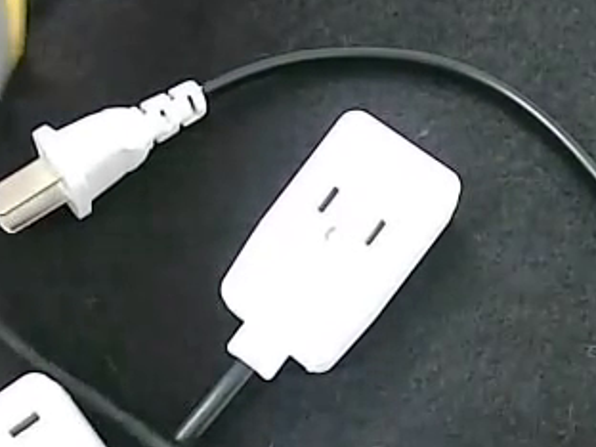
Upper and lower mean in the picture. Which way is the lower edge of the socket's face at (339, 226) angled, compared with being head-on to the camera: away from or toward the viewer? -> toward
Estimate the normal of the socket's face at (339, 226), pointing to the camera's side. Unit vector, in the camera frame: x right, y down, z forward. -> x=-0.08, y=-0.29, z=-0.95
